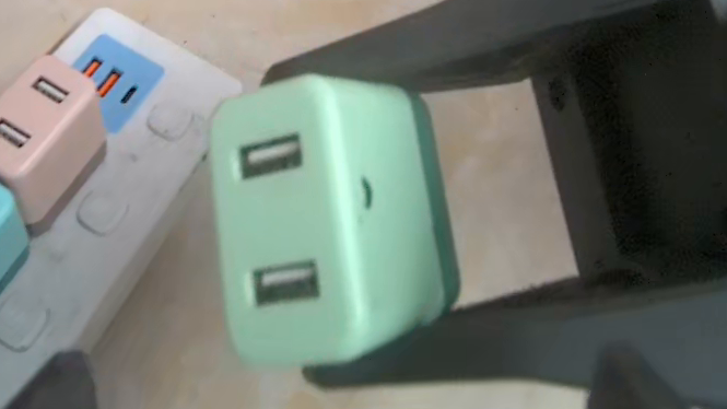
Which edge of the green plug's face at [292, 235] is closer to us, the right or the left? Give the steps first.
Normal (right, down, forward): x=-0.43, y=0.06, z=-0.90
Result: right

